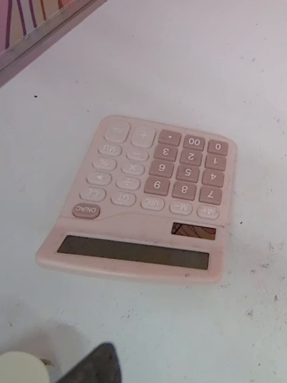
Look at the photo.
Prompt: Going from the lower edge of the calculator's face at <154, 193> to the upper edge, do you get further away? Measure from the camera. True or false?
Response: True

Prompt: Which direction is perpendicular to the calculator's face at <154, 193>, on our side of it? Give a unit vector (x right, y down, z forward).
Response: x=0.01, y=-0.57, z=-0.82

